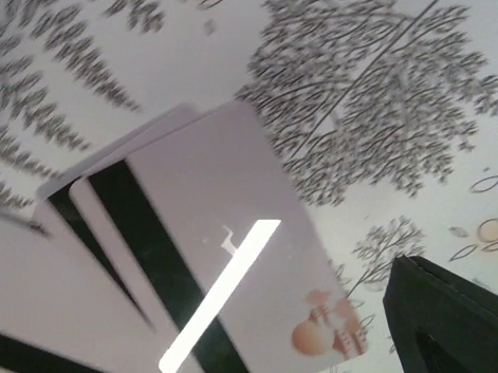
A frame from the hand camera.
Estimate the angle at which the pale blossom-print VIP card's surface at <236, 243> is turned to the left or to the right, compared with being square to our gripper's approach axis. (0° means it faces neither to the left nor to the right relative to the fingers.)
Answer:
left by 2°
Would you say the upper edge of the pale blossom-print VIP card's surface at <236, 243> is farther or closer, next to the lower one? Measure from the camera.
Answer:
closer
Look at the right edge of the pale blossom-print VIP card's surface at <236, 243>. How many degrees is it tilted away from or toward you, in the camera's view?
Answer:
away by 4°
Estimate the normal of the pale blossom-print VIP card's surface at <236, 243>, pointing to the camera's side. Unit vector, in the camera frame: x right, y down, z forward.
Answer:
x=0.10, y=0.42, z=-0.90
